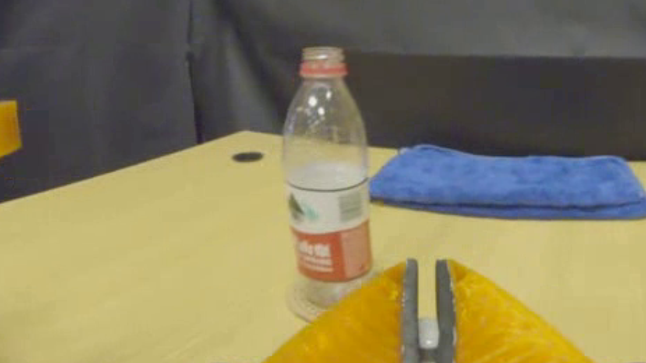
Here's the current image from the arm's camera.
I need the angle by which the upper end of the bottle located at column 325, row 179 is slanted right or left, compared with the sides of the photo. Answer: Left by 4 degrees
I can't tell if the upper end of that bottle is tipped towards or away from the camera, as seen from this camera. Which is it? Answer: Towards
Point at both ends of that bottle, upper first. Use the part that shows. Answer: column 320, row 48 and column 338, row 310
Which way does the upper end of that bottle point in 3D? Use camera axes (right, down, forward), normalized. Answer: x=-0.05, y=-0.97, z=-0.24
